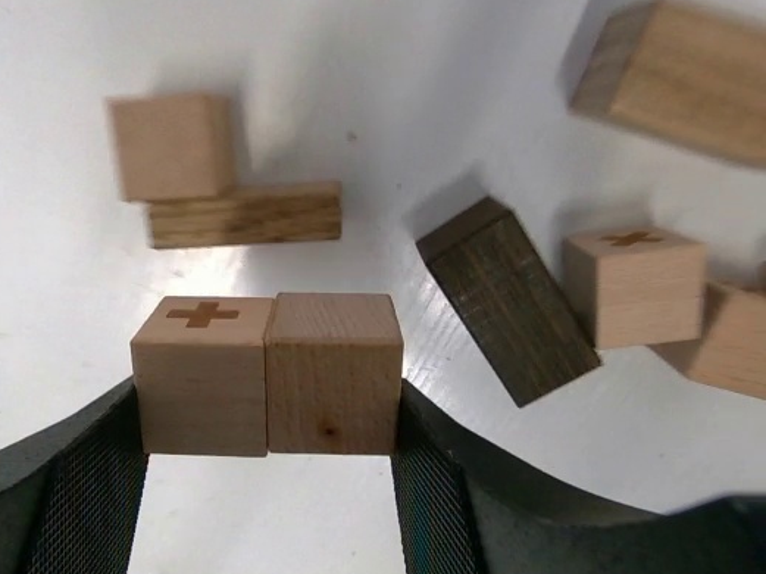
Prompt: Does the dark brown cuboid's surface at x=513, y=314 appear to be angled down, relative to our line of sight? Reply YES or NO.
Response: YES

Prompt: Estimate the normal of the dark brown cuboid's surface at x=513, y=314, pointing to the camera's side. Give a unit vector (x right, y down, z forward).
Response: x=0.03, y=0.29, z=-0.96

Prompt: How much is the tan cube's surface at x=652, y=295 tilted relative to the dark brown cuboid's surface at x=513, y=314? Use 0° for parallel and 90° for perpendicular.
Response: 1°

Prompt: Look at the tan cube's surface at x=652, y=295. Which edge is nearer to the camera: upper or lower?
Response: the upper edge

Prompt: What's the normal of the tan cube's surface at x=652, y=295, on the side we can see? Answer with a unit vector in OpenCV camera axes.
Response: x=0.05, y=0.28, z=-0.96

